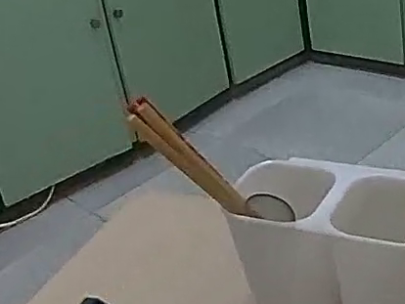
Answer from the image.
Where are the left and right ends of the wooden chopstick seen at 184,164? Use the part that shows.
126,114 and 244,212
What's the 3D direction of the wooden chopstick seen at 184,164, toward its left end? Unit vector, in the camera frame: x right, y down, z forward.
(-0.69, -0.59, -0.42)
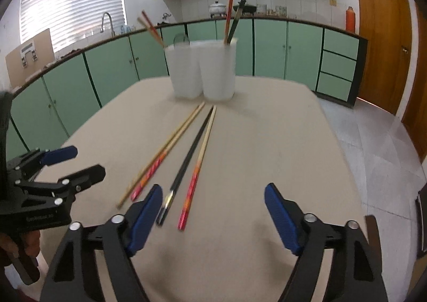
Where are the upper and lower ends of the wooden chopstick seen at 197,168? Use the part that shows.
215,105 and 180,230
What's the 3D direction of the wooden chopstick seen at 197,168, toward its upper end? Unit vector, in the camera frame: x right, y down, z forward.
(0.15, -0.67, 0.73)
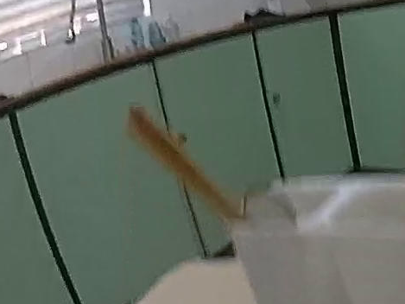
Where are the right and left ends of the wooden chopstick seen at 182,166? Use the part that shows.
240,221 and 128,110
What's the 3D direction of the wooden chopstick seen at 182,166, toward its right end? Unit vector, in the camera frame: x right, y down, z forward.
(0.70, 0.68, 0.21)
